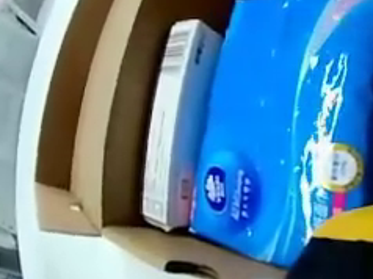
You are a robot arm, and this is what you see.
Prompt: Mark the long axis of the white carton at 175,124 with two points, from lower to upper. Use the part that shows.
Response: 166,230 and 199,21

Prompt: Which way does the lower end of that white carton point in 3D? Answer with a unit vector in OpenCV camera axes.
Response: (-0.18, 0.98, -0.08)

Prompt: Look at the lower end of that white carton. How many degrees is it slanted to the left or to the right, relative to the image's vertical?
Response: 9° to the left

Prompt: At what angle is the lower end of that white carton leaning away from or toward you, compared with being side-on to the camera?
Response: 7° toward me

